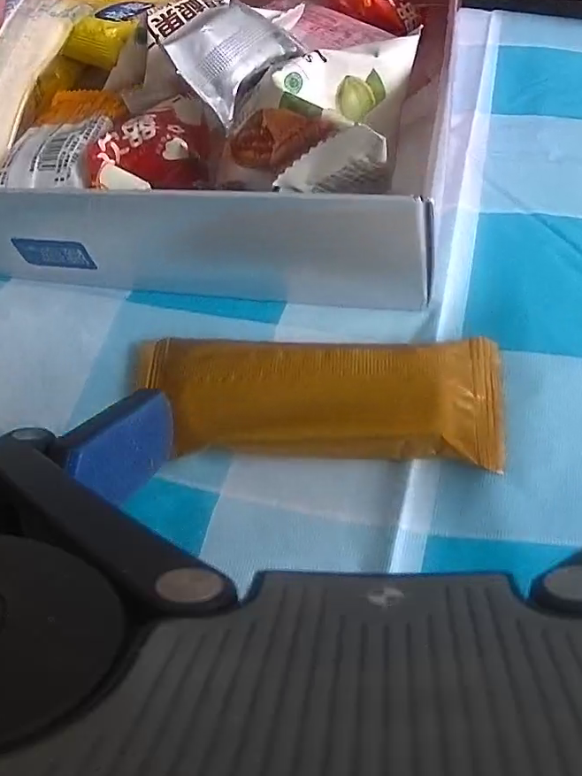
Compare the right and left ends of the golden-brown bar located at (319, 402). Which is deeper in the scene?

Left

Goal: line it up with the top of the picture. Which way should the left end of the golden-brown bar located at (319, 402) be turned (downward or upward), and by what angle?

Turn it down by 3 deg

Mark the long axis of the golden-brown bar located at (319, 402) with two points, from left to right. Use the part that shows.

(131, 387) and (508, 407)

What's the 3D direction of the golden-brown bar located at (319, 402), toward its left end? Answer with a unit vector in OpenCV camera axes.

[-0.98, -0.05, 0.22]

